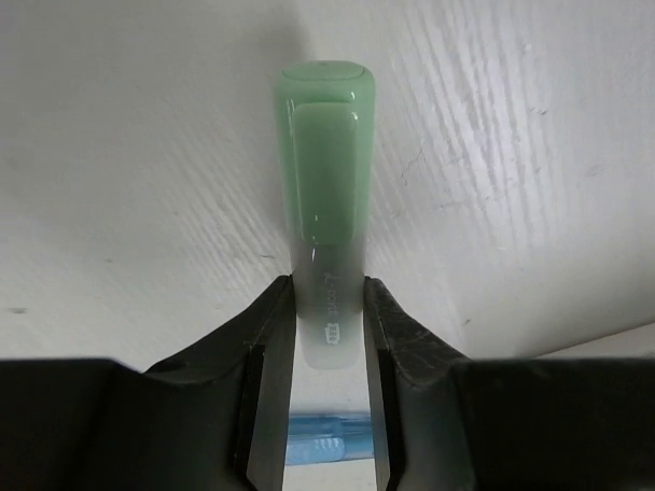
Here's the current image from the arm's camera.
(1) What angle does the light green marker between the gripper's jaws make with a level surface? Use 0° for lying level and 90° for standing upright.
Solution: 13°
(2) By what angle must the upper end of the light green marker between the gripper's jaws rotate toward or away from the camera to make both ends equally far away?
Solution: turn it 47° away from the camera
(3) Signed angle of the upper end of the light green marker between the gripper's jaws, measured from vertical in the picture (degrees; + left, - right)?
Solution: 1
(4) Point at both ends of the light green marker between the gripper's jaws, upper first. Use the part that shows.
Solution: (322,61) and (328,368)
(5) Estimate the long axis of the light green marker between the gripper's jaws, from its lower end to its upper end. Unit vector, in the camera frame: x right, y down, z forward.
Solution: [-0.01, -0.71, -0.70]
